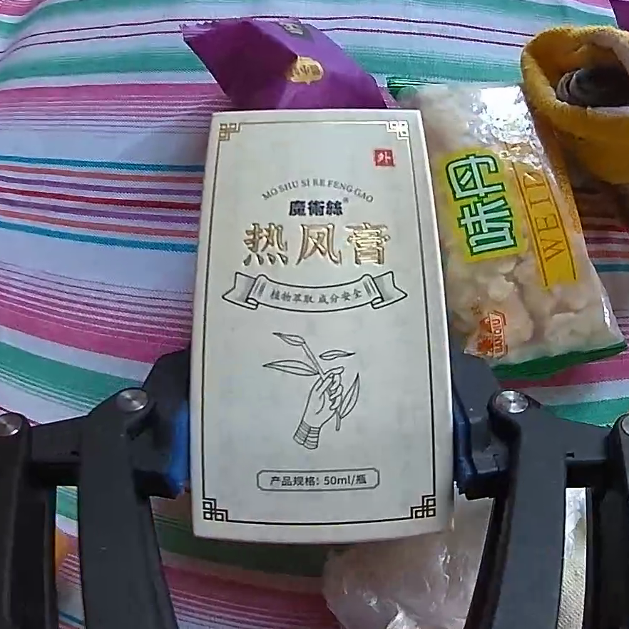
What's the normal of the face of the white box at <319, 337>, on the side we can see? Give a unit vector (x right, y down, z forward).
(-0.03, -0.15, -0.99)
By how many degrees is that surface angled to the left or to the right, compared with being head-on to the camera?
1° left
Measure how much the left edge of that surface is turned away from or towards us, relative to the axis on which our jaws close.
2° away
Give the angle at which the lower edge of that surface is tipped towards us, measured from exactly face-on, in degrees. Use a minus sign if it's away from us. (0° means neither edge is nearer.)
5
